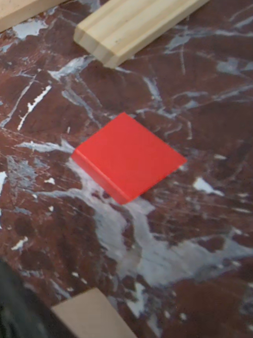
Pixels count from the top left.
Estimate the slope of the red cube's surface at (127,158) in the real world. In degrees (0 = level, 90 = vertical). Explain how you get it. Normal (right, down, forward): x=0.25, y=-0.25, z=-0.94
Up: x=0.25, y=-0.23, z=-0.94
Result: 1 degree
